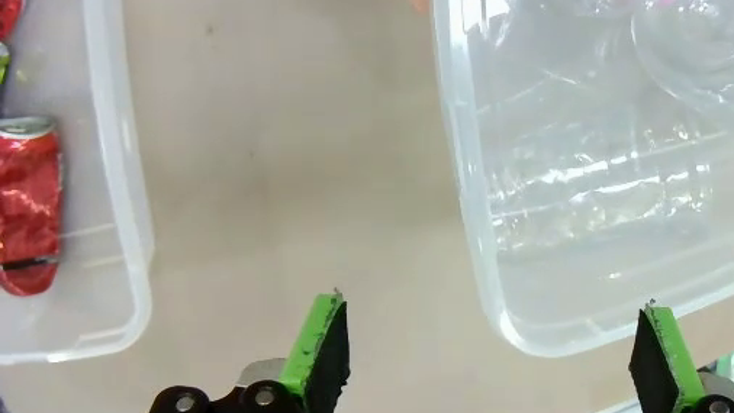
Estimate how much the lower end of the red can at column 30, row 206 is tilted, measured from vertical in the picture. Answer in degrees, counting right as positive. 1
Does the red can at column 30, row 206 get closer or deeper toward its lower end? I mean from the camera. deeper
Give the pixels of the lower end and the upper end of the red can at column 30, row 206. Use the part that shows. column 35, row 294 and column 33, row 117
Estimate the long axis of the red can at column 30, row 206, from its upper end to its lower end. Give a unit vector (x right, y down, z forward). (-0.23, 0.92, 0.33)
